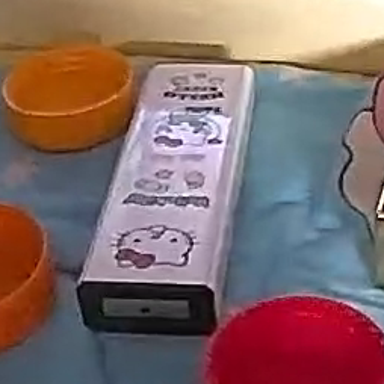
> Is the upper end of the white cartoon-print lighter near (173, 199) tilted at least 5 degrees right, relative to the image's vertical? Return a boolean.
True
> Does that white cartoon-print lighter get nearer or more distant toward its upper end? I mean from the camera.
More distant
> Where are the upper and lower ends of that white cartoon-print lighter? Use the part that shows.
(208, 56) and (139, 343)
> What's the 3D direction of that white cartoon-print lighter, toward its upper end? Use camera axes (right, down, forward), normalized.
(0.14, -0.63, 0.76)
